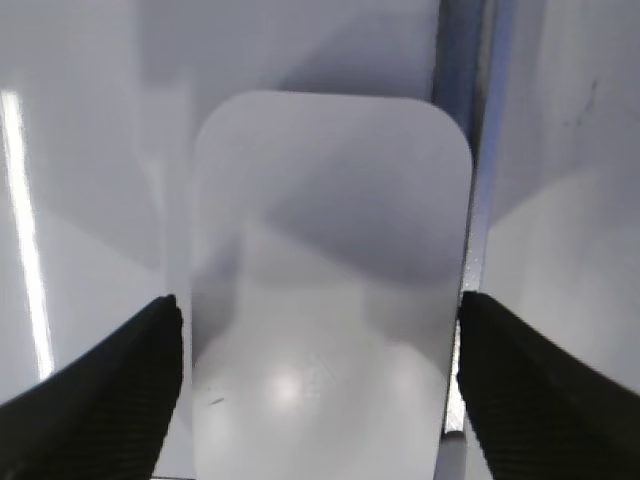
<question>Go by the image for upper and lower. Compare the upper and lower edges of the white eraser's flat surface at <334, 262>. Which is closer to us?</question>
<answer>The upper edge.</answer>
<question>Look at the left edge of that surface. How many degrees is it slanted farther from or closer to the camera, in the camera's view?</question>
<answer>1° farther from the camera.</answer>
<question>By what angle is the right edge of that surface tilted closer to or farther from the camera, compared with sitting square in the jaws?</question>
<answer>4° closer to the camera.</answer>
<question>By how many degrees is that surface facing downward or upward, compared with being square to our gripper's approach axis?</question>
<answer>13° upward.</answer>
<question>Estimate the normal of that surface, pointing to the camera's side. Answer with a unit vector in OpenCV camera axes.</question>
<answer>[-0.04, 0.23, -0.97]</answer>
